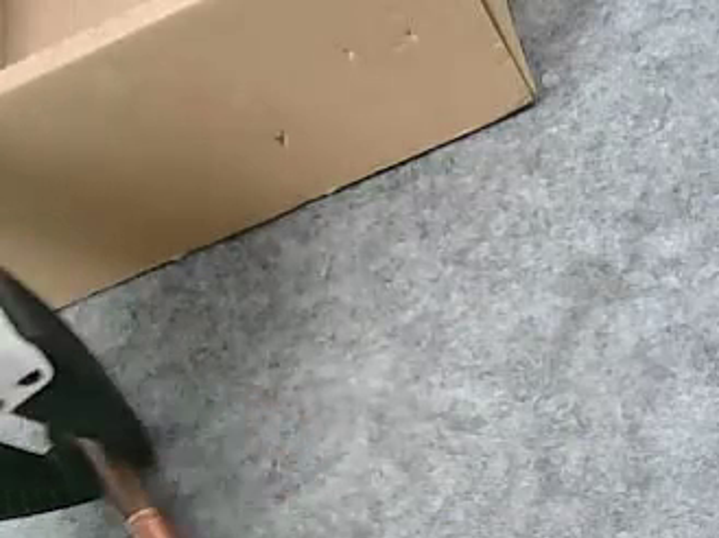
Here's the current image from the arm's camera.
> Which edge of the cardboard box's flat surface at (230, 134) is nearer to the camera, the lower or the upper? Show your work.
Normal (right, down, forward): (0.14, 0.75, -0.65)
Result: Upper.
